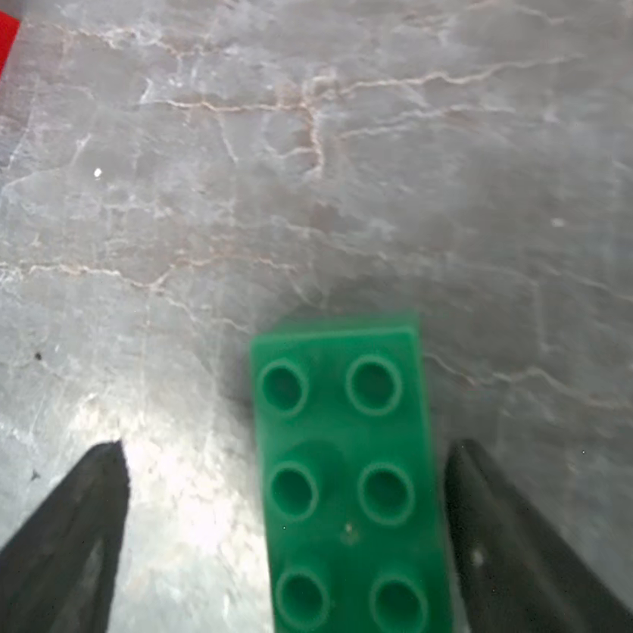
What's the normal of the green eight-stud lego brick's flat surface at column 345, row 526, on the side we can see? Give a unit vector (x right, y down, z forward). (-0.13, 0.16, -0.98)
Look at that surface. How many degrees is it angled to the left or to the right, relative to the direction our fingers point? to the left by 13 degrees
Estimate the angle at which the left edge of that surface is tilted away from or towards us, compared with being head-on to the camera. away from us by 6 degrees
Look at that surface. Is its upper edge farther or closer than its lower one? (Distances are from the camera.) closer
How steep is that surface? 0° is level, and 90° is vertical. 6 degrees
